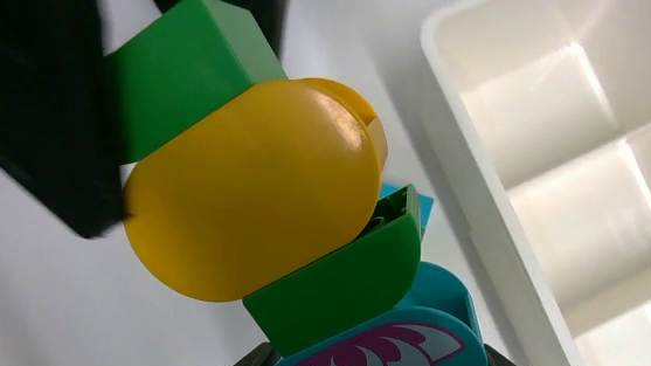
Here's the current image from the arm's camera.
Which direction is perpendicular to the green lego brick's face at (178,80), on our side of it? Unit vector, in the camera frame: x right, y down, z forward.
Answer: x=-0.14, y=0.19, z=-0.97
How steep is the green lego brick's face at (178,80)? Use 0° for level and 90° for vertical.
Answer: 24°
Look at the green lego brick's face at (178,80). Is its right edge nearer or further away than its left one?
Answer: Nearer
